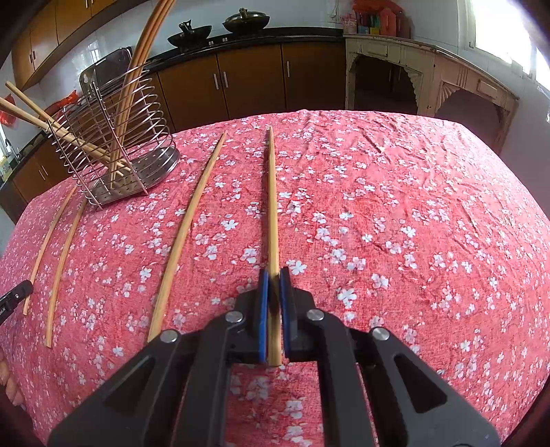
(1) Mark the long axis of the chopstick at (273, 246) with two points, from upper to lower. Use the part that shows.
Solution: (271, 126) and (276, 366)
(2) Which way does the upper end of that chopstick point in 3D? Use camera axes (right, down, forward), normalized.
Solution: x=-0.02, y=-0.75, z=0.66
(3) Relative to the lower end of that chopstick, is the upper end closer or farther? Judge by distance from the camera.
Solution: farther
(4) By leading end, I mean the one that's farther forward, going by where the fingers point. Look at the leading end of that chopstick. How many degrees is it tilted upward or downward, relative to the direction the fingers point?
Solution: up by 34°
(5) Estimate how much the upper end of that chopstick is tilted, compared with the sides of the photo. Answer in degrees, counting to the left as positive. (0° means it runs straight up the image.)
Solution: 1
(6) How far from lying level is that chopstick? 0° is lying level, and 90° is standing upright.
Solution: 1°
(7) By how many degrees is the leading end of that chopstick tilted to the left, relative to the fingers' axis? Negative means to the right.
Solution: 1
